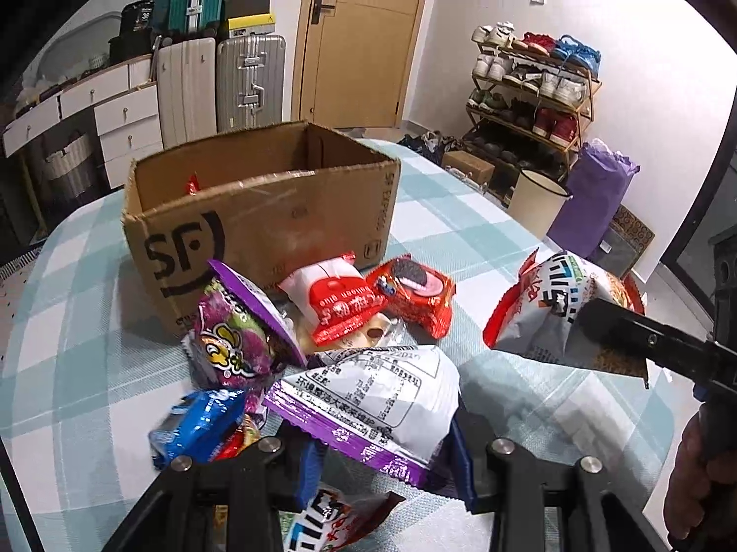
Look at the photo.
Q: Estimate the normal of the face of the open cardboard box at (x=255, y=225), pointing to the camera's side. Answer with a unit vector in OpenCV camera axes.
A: x=0.52, y=0.57, z=-0.64
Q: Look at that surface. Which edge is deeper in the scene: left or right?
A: The right edge.
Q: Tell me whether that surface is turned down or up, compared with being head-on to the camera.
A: Down.
